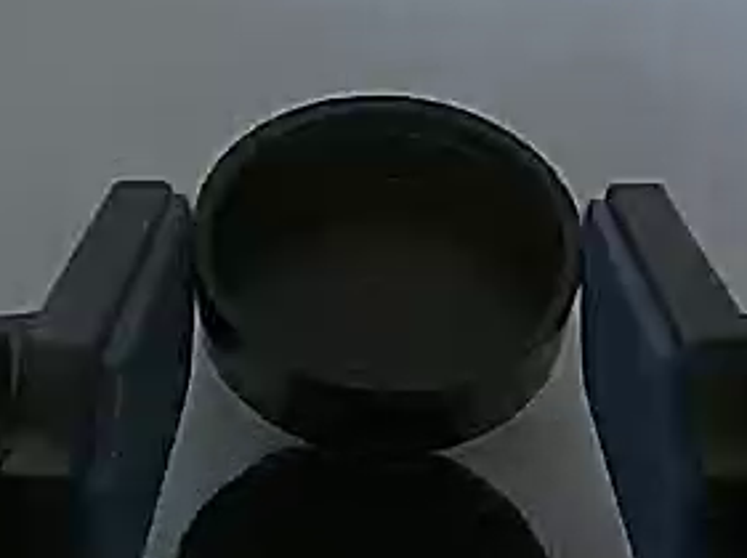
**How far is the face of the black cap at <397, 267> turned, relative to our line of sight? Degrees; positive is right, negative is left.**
1

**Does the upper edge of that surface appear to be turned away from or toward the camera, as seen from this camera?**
away from the camera

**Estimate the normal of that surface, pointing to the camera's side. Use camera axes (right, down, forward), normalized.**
(0.01, -0.23, -0.97)

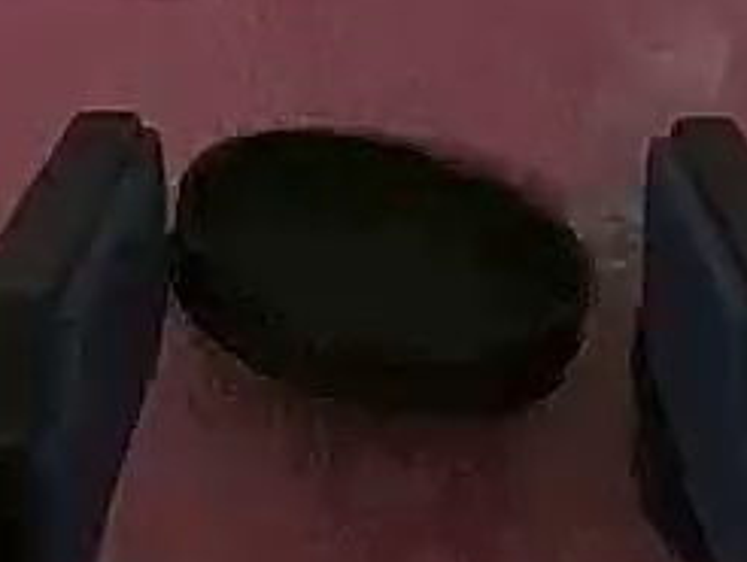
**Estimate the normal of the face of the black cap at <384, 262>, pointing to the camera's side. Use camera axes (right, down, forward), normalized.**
(0.04, -0.48, -0.88)

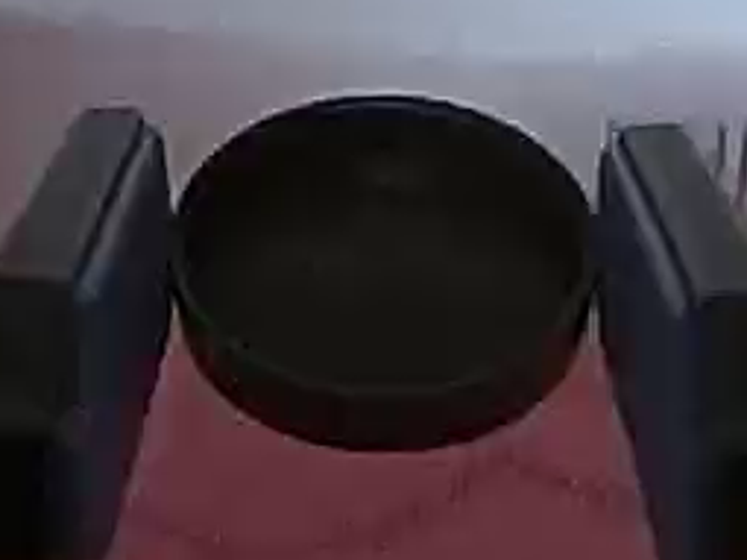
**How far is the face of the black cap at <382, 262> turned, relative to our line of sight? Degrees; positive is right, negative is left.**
-1

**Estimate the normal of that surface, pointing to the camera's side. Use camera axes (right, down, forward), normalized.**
(-0.02, -0.55, -0.83)

